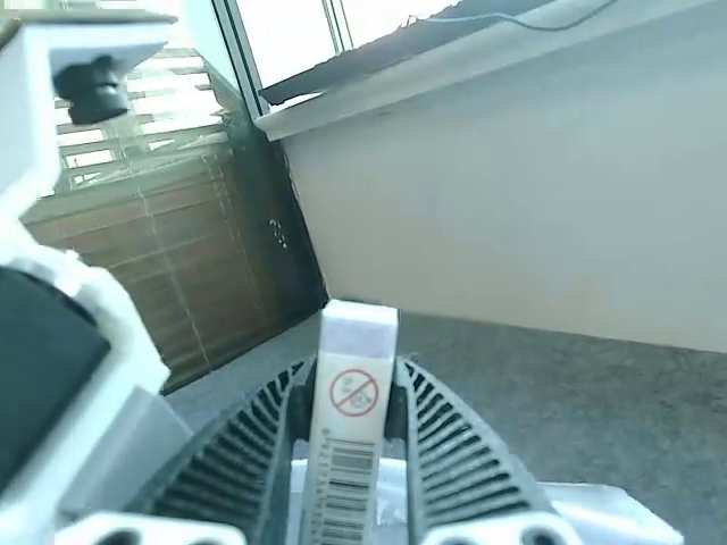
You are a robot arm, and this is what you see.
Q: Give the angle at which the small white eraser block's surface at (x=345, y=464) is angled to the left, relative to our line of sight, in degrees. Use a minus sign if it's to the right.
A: 8
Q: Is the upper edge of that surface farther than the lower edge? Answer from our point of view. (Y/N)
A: N
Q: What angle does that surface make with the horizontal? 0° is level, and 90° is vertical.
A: 83 degrees.
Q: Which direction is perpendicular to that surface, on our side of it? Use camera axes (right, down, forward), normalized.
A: x=-0.08, y=0.19, z=-0.98
